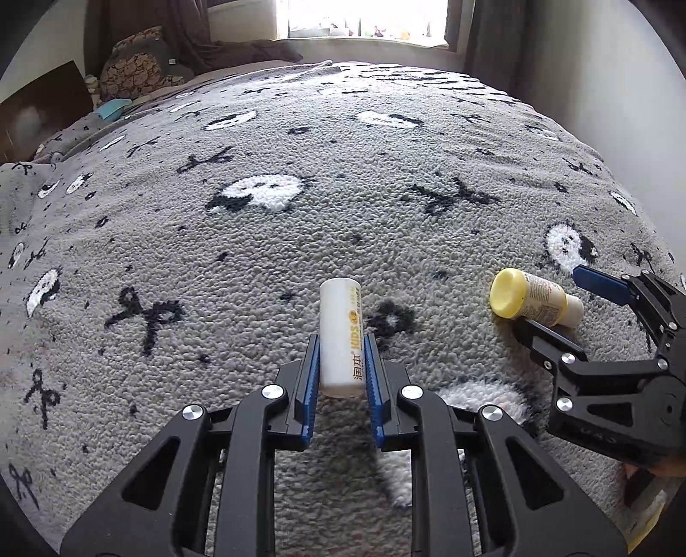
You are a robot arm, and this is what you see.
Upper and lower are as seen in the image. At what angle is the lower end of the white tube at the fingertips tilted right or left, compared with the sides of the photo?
right by 4°
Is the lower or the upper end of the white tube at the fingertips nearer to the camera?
the lower end
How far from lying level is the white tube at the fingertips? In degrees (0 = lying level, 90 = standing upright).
4°
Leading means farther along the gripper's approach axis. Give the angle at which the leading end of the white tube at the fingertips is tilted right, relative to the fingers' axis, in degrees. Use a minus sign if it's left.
-4
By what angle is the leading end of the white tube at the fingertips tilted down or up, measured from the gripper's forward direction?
up by 35°
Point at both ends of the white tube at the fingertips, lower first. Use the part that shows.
<345, 397> and <337, 278>
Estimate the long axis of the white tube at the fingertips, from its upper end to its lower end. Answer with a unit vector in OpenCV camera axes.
x=0.06, y=0.77, z=-0.63
